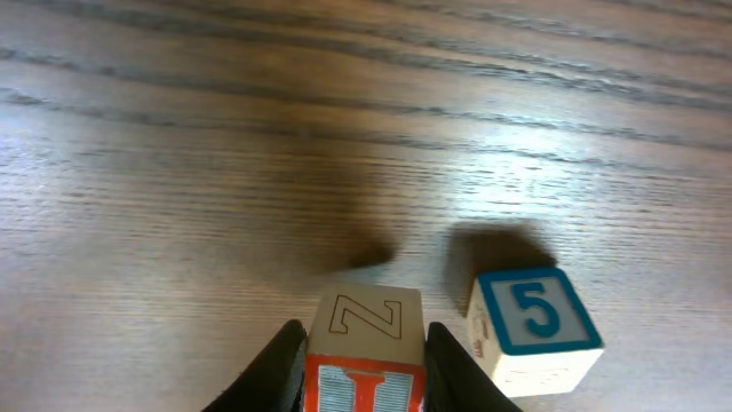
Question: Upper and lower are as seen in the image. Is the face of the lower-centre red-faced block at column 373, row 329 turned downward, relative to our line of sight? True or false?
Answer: False.

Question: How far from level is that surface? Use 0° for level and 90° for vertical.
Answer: 78 degrees.

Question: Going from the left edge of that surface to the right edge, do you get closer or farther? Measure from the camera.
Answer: Farther.

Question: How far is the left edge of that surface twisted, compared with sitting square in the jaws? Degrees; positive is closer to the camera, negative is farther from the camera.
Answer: 5

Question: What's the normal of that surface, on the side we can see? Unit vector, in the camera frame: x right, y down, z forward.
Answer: [0.10, -0.87, -0.49]

